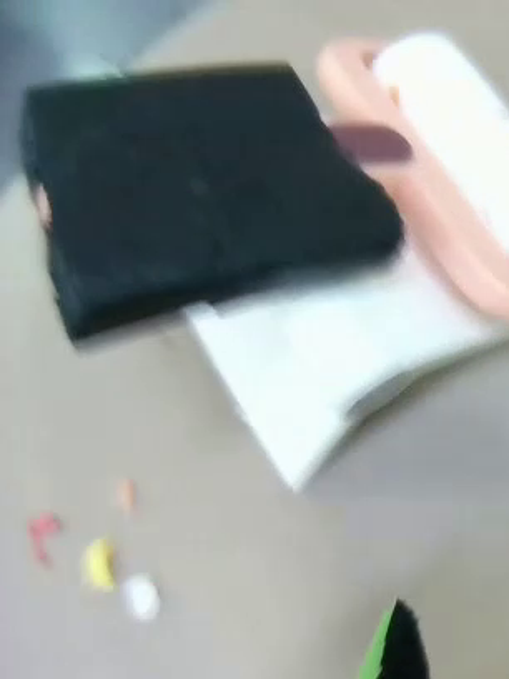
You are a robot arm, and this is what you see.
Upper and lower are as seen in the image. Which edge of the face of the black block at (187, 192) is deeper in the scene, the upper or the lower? Upper.
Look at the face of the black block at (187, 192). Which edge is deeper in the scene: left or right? Right.
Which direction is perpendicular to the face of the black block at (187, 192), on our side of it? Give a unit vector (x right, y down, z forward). x=0.18, y=-0.52, z=-0.83
